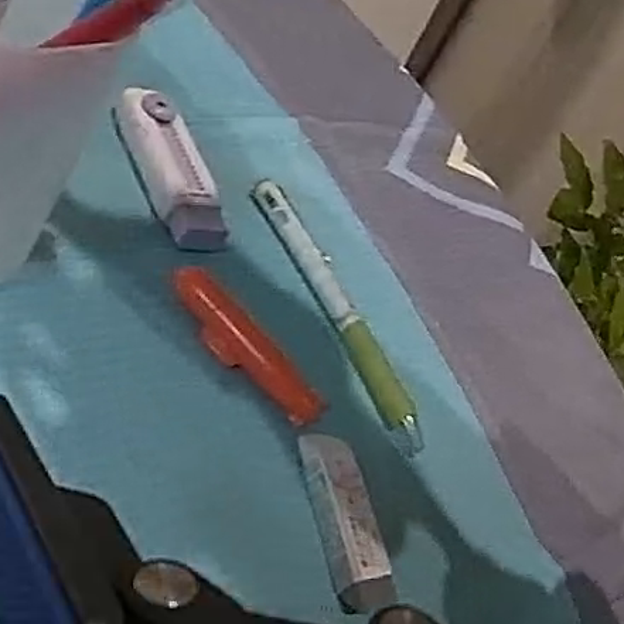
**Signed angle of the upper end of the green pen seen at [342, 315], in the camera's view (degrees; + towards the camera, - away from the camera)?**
-21

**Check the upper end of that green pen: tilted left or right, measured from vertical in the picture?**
left

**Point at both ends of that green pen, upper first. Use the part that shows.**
[258, 182] and [417, 452]

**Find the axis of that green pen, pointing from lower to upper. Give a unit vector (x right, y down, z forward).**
(-0.50, -0.78, 0.38)

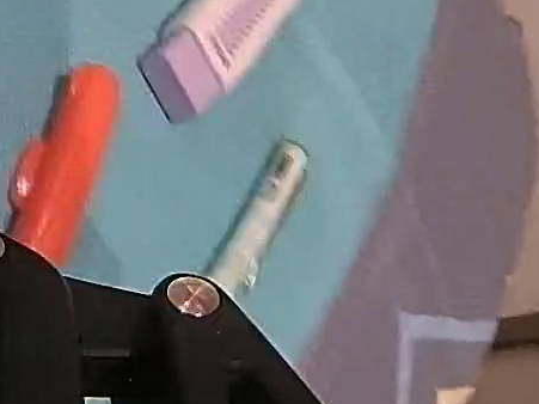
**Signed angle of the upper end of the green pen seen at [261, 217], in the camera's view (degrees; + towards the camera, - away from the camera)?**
-32

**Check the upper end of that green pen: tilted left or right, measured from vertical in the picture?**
right

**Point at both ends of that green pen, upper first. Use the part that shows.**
[298, 142] and [220, 289]

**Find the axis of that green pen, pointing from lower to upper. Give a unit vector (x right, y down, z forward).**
(0.39, -0.75, 0.54)

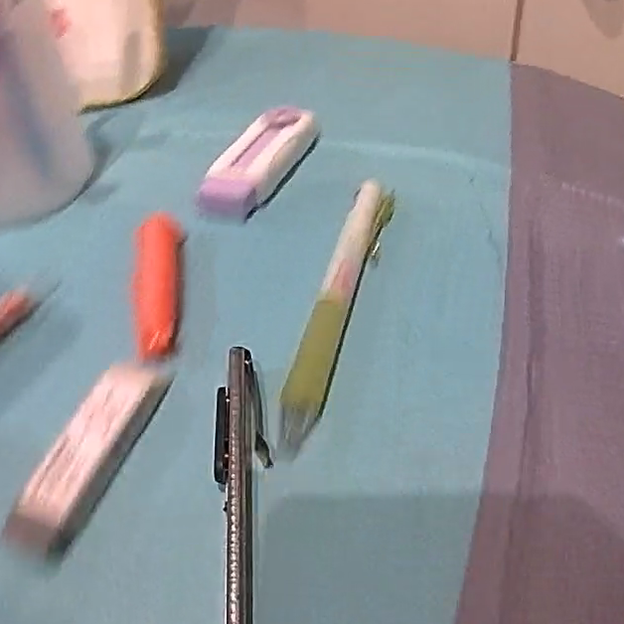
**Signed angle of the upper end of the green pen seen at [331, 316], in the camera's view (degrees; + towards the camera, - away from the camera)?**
-47

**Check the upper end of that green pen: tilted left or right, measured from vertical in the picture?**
right

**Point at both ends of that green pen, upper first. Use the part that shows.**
[378, 182] and [283, 452]

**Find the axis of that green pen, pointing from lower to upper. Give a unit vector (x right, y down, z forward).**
(0.26, -0.67, 0.69)

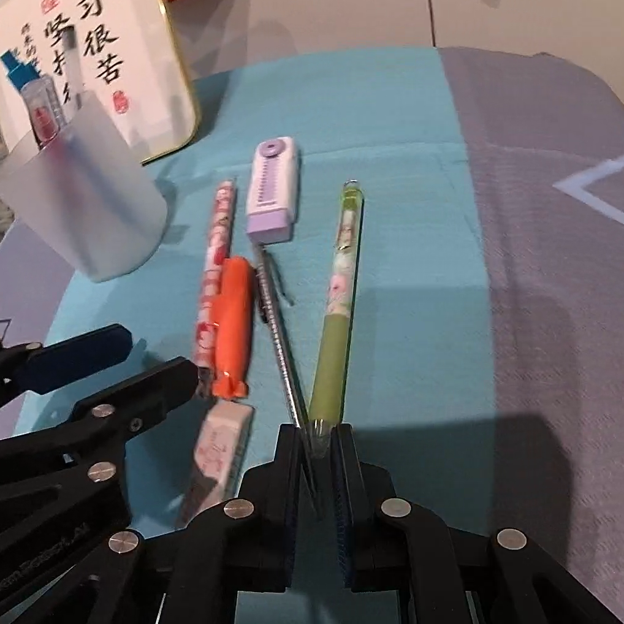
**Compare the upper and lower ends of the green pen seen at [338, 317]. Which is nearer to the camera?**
the lower end

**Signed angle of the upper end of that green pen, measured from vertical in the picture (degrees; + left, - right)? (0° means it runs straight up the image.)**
-7

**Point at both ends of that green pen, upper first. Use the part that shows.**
[355, 180] and [319, 454]

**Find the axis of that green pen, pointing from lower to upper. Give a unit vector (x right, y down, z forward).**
(0.15, -0.87, 0.46)

